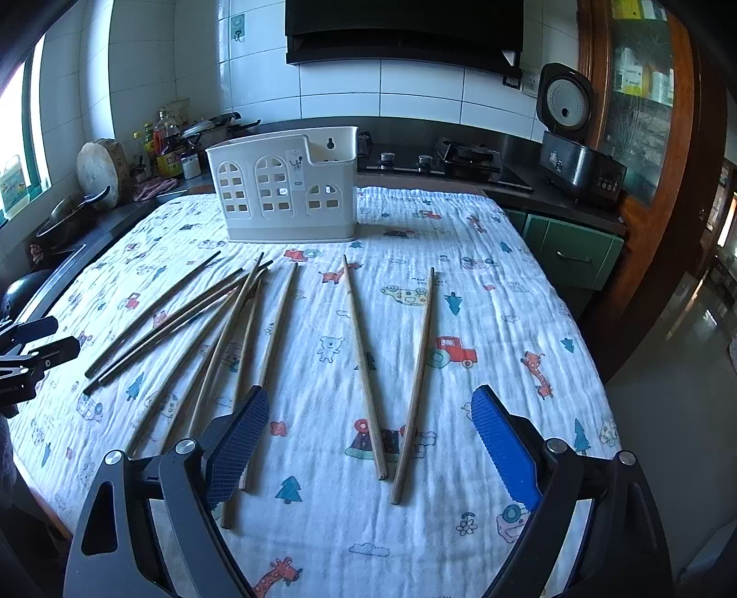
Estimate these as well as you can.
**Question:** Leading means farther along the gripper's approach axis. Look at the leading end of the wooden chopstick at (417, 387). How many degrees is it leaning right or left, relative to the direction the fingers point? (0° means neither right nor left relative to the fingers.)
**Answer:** Right by 15 degrees

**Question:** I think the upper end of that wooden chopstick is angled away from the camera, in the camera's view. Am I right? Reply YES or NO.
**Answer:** YES

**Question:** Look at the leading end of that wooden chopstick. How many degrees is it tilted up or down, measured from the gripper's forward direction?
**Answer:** Up by 29 degrees

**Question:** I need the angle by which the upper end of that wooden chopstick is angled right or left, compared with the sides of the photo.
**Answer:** Right by 9 degrees

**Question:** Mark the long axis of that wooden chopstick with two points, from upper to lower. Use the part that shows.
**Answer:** (432, 267) and (394, 504)

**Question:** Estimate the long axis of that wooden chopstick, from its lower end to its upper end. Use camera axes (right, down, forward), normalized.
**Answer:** x=0.23, y=-0.64, z=0.73

